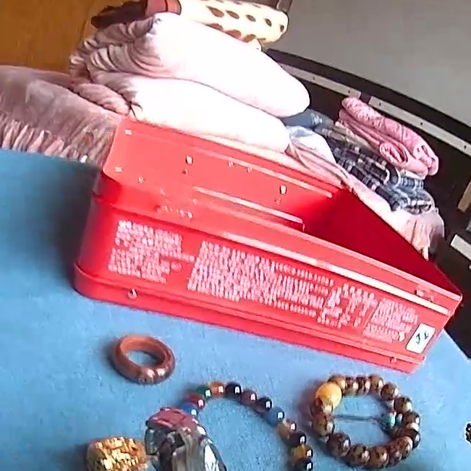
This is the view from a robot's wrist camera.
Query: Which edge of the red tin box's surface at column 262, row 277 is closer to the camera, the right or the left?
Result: left
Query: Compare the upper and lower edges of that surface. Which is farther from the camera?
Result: lower
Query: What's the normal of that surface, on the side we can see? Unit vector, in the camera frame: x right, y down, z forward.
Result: (0.17, 0.38, -0.91)
